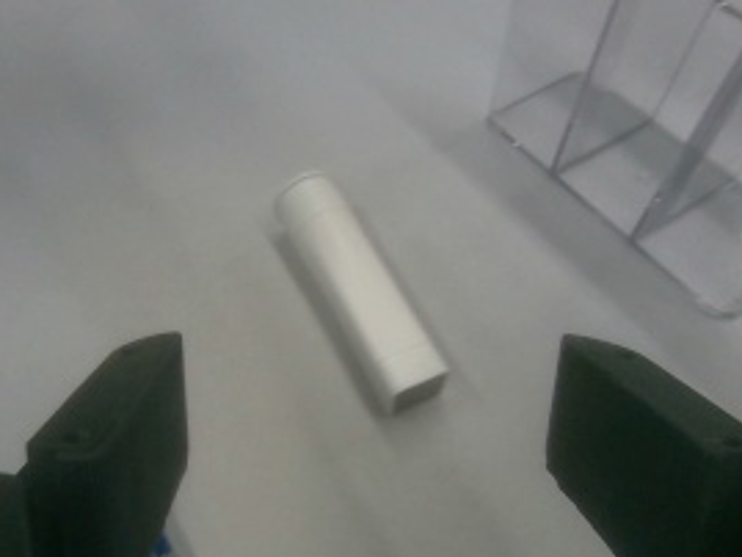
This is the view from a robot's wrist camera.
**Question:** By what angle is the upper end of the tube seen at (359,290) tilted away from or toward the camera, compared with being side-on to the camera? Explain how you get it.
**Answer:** Ends: upper (293,181); lower (424,399)
Axis, lower to upper (right, down, forward): (-0.47, -0.75, 0.47)
Result: 29 deg away from the camera

